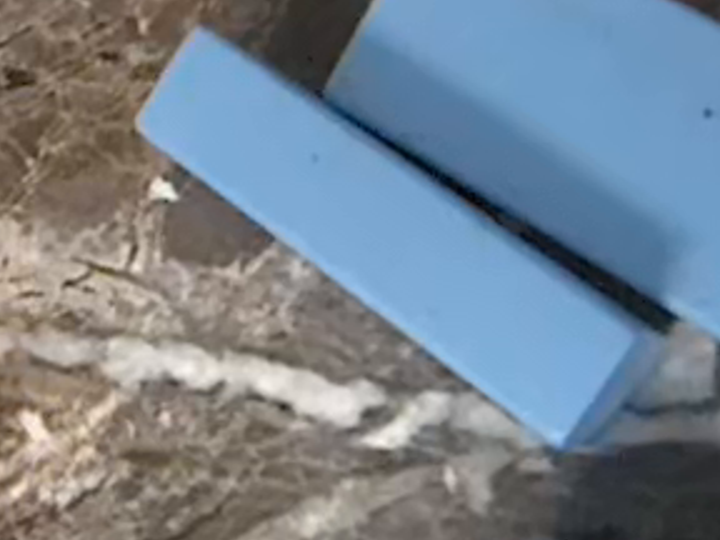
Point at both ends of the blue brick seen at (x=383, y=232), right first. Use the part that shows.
(x=619, y=410) and (x=166, y=70)

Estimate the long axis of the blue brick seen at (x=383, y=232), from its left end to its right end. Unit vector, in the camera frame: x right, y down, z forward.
x=0.78, y=0.58, z=-0.24

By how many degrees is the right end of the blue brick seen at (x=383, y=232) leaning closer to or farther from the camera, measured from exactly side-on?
closer to the camera by 14°

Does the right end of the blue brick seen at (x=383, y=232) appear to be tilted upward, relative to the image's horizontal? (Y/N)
N

